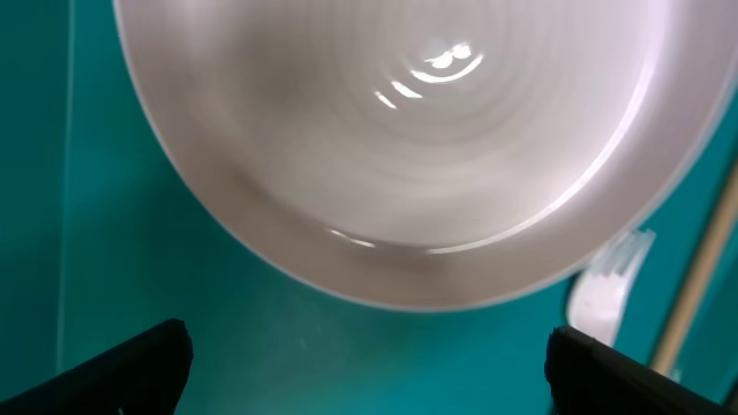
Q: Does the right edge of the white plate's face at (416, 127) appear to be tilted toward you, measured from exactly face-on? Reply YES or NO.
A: NO
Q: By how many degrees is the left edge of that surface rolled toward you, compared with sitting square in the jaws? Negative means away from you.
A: 6
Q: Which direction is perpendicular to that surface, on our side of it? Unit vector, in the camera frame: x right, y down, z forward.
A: [0.10, 0.23, -0.97]
